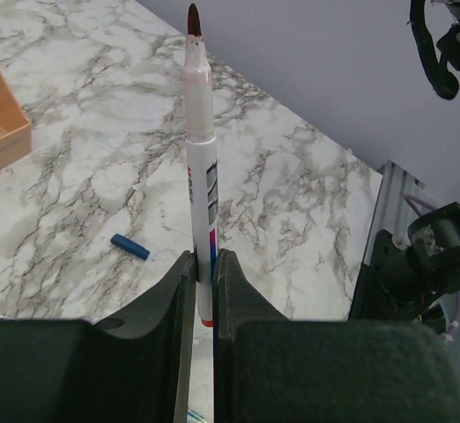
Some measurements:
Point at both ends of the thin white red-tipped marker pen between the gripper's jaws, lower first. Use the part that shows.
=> (209, 327) and (194, 3)
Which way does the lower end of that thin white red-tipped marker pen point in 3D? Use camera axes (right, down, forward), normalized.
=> [0.00, 0.82, 0.57]
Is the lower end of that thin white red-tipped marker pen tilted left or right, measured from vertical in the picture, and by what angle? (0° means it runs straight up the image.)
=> 3 degrees right.
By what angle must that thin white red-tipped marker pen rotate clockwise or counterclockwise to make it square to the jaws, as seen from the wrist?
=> 0 degrees.
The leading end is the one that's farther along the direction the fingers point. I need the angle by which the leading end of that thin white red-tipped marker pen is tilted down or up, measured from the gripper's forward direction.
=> 75 degrees up.
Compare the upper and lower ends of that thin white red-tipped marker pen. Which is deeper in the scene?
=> Lower.
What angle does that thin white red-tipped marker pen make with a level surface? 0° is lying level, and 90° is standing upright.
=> 61 degrees.
